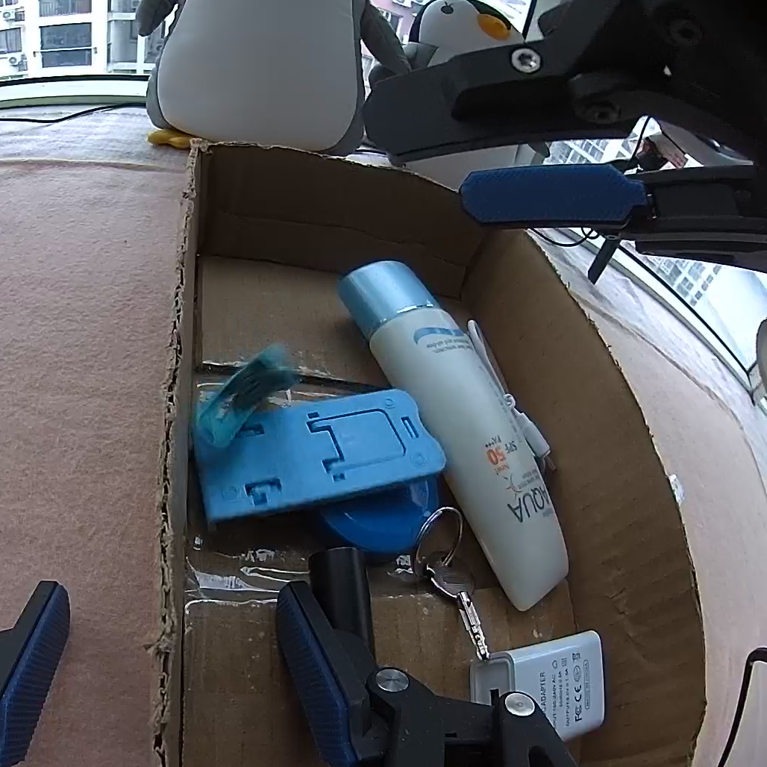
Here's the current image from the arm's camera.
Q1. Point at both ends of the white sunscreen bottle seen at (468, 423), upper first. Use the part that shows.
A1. (366, 260) and (541, 602)

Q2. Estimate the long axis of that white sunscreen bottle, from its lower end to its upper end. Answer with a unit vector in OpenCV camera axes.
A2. [-0.46, -0.82, 0.34]

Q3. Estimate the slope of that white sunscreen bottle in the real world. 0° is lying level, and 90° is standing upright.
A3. 7 deg

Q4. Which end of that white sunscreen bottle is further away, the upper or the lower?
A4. upper

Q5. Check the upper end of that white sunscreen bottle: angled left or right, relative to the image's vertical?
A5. left

